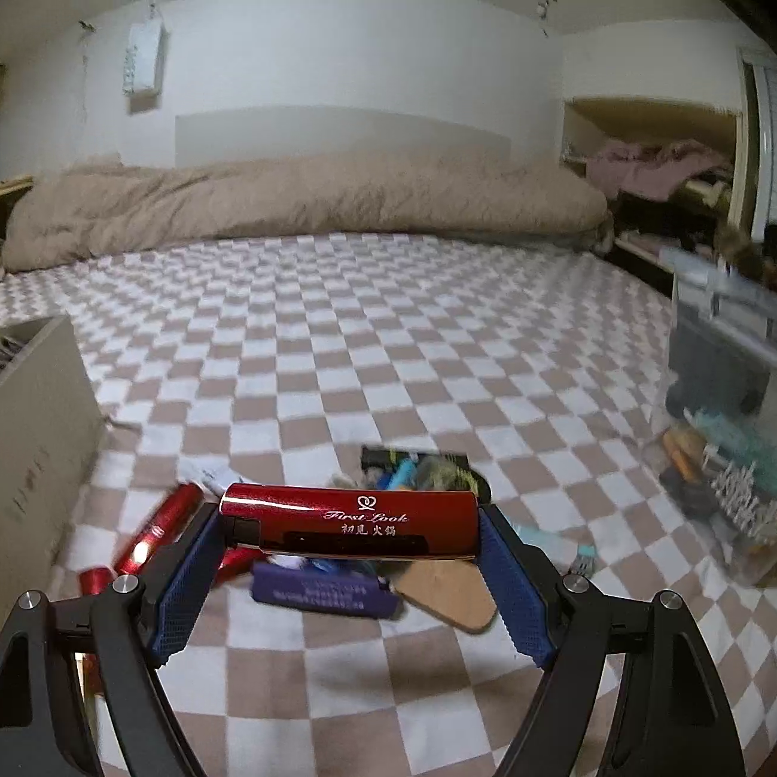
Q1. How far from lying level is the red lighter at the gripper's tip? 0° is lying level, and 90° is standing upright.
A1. 4 degrees

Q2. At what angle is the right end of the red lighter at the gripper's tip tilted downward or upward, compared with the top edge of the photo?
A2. Down by 2 degrees

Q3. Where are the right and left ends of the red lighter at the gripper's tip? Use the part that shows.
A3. (480,524) and (218,516)

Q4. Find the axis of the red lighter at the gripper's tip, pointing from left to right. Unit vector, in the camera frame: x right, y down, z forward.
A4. [1.00, 0.01, 0.03]

